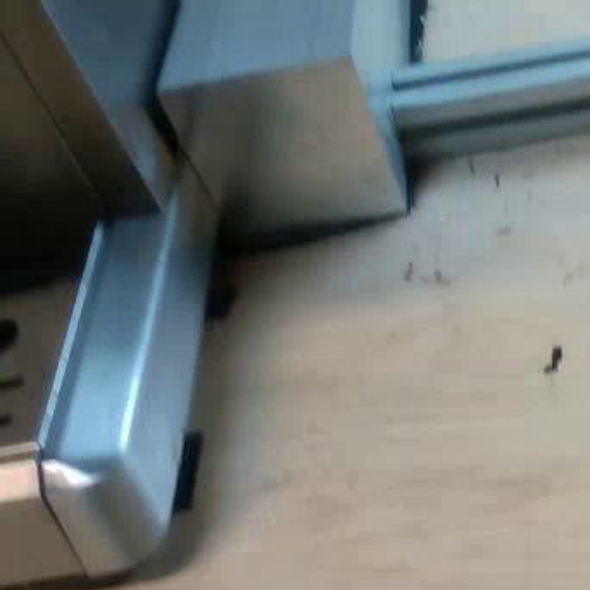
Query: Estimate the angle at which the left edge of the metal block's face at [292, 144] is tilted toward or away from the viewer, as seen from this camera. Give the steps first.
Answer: Normal (right, down, forward): (-0.03, 0.69, -0.72)
Result: Away from the viewer by 3°
